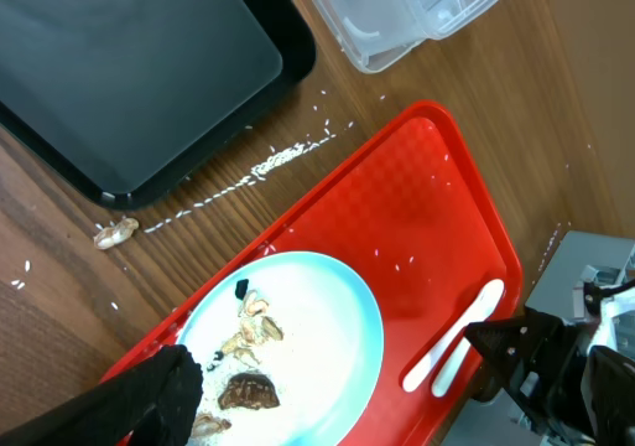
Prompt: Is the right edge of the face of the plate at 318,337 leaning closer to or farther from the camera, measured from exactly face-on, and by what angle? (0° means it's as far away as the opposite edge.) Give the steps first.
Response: Normal (right, down, forward): [0.47, 0.04, -0.88]
Result: 30° farther from the camera

